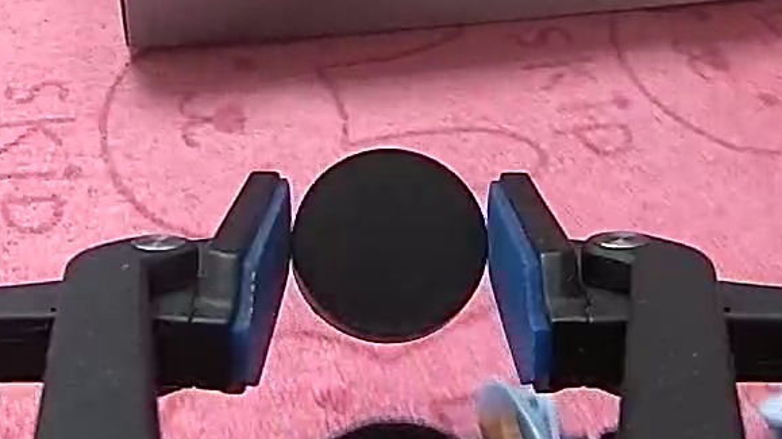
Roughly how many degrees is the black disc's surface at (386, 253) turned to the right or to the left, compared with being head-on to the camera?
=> 0°
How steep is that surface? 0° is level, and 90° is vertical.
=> 33°
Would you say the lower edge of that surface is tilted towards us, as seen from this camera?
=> Yes
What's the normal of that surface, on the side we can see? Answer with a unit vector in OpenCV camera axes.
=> x=0.00, y=-0.17, z=-0.98
